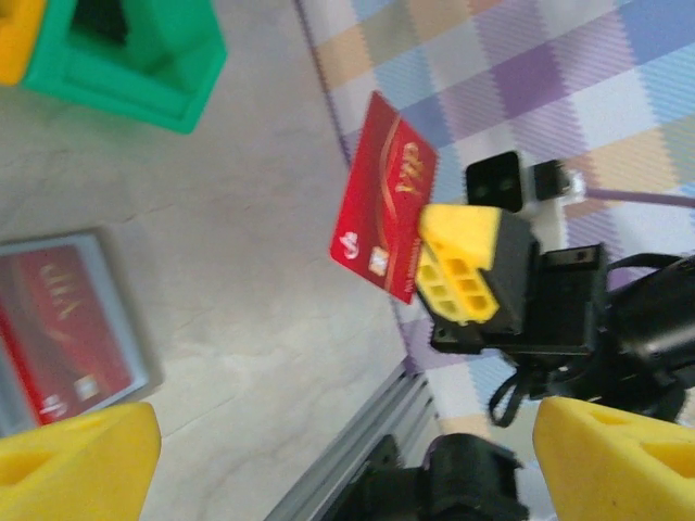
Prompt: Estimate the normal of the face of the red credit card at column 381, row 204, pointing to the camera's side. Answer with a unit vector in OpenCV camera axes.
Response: x=0.72, y=-0.09, z=-0.69

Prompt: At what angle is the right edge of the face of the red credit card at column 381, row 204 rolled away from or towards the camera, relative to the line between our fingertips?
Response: 45° away

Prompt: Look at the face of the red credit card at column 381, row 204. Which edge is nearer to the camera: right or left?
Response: Left

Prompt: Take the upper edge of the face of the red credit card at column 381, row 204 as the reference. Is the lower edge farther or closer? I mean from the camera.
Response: Closer

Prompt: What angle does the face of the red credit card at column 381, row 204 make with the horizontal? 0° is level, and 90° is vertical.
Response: 22°

